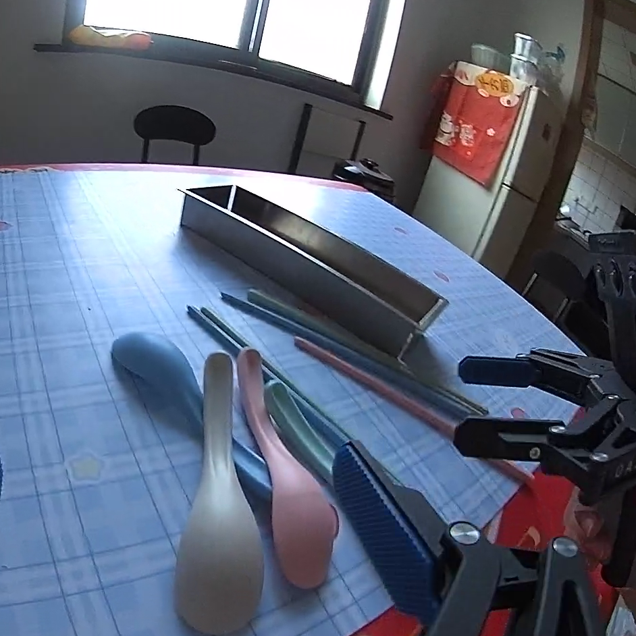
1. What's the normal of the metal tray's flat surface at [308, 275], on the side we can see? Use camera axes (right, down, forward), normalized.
x=-0.54, y=0.37, z=-0.75
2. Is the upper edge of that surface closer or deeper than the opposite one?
Closer
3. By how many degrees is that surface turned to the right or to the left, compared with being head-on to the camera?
35° to the left
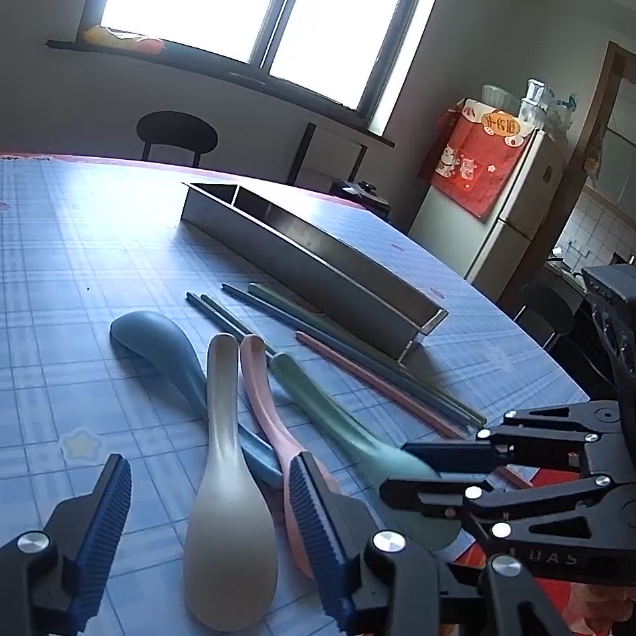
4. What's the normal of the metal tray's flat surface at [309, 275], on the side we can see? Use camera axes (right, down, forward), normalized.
x=-0.53, y=0.31, z=-0.79
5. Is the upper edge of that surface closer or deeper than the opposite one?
Closer
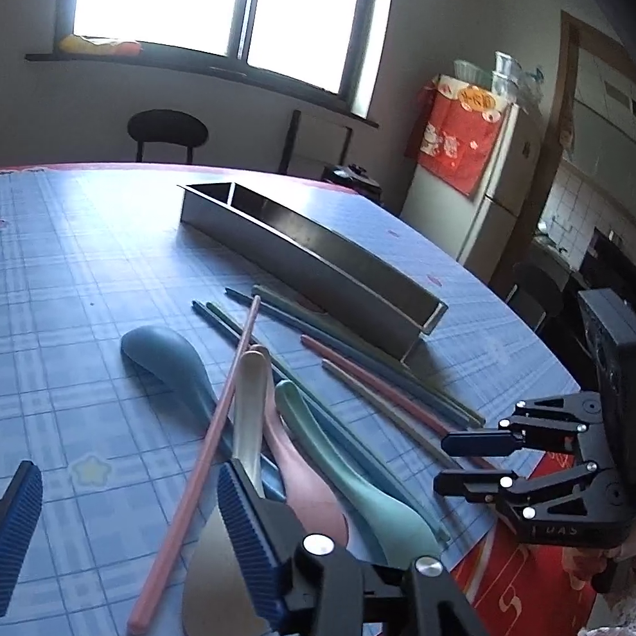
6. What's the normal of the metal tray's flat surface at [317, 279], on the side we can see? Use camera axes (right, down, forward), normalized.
x=-0.53, y=0.37, z=-0.76
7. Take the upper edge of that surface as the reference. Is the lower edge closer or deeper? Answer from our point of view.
Deeper
